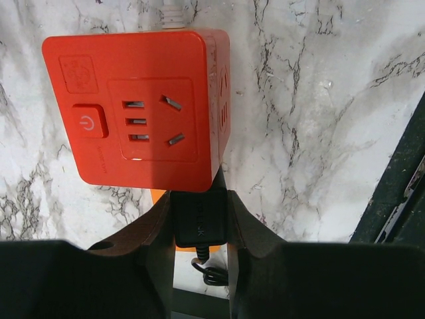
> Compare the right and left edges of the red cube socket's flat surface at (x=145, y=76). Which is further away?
Left
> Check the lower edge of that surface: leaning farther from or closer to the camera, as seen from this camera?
Farther
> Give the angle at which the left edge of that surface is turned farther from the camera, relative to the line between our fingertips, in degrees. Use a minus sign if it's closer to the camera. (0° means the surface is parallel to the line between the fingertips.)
10
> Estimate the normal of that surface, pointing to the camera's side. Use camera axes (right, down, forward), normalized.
[-0.17, 0.46, -0.87]
